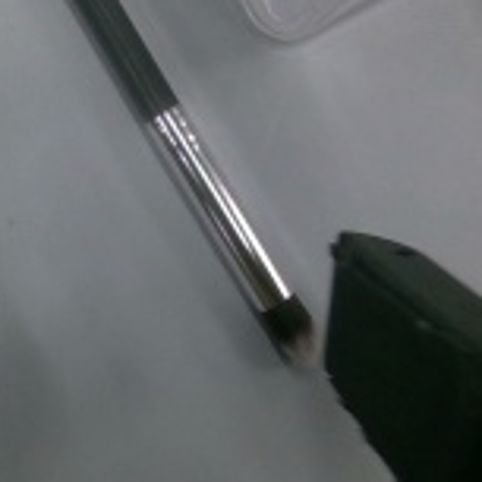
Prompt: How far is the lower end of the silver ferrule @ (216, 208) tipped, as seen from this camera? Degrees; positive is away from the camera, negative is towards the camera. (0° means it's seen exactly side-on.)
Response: 2

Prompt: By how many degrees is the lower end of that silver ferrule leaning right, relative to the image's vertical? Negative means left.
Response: 30

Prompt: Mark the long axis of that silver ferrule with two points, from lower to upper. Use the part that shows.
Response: (273, 306) and (160, 111)

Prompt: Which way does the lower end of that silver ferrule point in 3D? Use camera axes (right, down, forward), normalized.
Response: (0.49, 0.87, 0.10)

